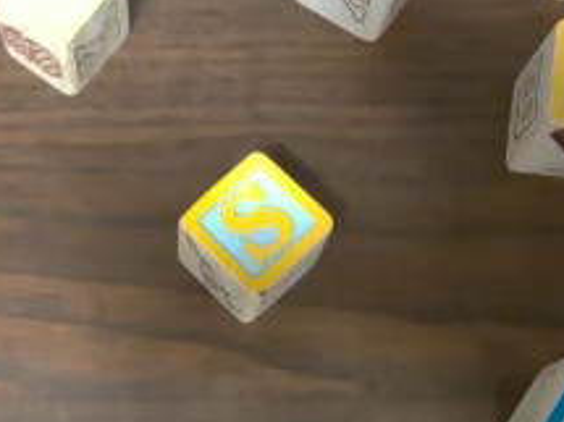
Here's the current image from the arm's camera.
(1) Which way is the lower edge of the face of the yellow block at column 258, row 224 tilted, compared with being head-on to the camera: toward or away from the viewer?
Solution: toward the viewer
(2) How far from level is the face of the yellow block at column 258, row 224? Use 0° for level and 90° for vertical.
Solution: 1 degree
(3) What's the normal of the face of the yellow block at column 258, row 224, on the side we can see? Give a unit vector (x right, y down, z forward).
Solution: x=0.11, y=-0.36, z=-0.93
